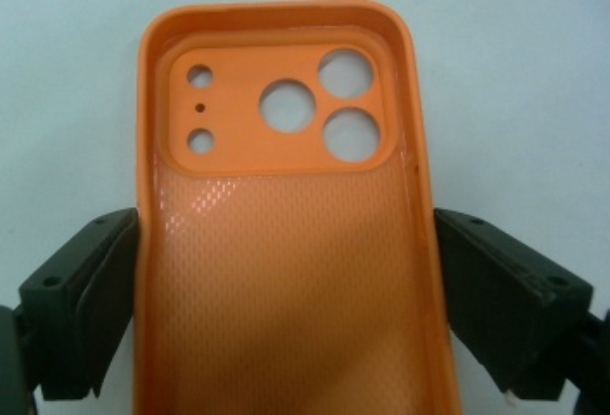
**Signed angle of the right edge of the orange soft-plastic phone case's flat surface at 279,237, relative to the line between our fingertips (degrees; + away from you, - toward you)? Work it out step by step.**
Normal (right, down, forward): x=0.12, y=-0.18, z=-0.98
Line between the fingertips: x=0.99, y=0.00, z=0.15
Result: -2

